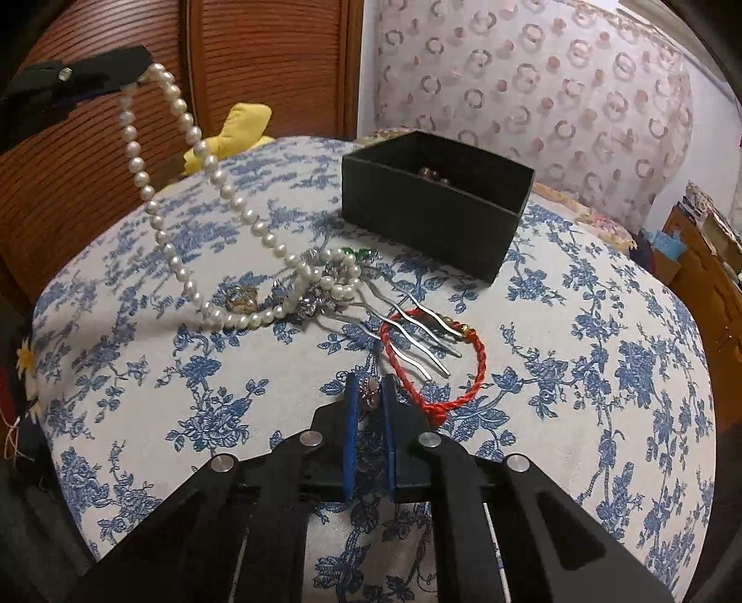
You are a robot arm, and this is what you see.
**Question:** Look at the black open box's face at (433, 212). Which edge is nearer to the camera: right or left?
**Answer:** The right edge

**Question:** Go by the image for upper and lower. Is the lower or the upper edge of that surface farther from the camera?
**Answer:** The lower edge

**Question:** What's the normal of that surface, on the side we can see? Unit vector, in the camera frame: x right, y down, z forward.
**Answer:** x=-0.55, y=0.61, z=-0.57

